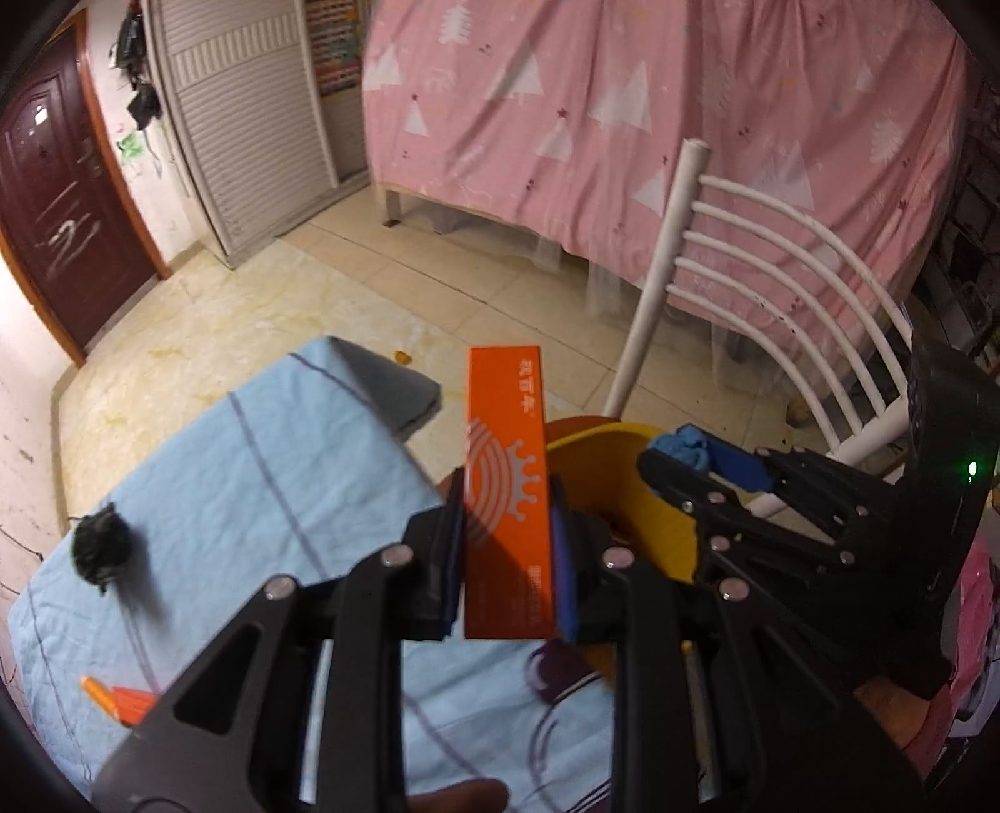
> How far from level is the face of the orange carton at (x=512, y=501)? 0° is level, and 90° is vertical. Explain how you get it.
Normal (right, down, forward): x=-0.01, y=-0.45, z=-0.89
Up: x=-0.02, y=-0.53, z=-0.85
Result: 5°
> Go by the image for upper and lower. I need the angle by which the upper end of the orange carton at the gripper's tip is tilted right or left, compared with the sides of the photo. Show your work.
Ends: upper (x=505, y=347); lower (x=506, y=639)
Result: 0°
